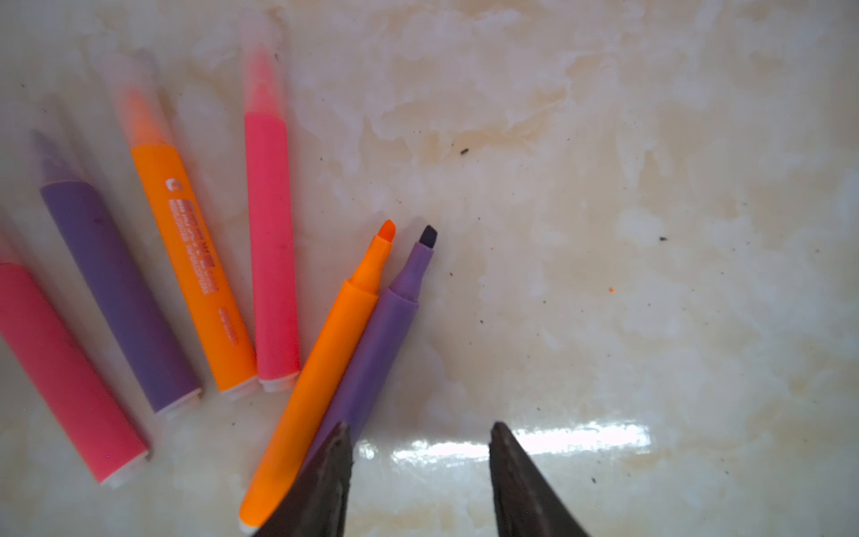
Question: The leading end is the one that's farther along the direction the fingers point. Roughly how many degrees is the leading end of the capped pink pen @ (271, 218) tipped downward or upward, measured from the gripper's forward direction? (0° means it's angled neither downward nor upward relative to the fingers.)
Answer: 62° up

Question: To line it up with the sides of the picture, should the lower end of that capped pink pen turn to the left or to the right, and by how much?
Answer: Turn it 3° left

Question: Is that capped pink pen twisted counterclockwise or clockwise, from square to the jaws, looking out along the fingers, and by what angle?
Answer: 5° CCW

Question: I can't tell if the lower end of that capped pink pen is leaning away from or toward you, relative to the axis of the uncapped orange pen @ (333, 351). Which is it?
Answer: Toward

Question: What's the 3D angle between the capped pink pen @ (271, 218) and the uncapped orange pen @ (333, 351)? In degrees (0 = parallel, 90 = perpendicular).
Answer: 31°

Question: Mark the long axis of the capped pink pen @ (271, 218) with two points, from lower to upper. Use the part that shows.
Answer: (281, 390) and (259, 14)

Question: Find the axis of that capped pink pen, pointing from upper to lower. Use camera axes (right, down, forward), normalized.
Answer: x=0.08, y=1.00, z=-0.02

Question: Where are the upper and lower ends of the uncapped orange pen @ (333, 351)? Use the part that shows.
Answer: (393, 222) and (252, 529)

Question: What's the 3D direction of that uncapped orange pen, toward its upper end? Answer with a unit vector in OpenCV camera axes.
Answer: x=0.44, y=-0.90, z=0.00

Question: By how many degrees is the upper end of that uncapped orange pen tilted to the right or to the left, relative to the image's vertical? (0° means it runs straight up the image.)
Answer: 25° right

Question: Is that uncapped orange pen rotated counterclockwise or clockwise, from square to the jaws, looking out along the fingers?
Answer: CW

